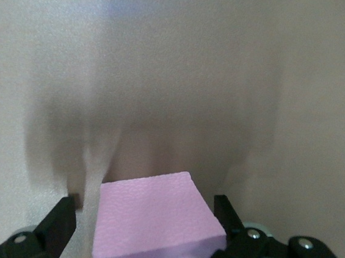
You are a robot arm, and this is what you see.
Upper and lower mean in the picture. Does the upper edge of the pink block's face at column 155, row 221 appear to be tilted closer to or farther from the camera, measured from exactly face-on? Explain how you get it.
Normal (right, down, forward): x=-0.02, y=-0.95, z=-0.31
Result: Farther from the camera
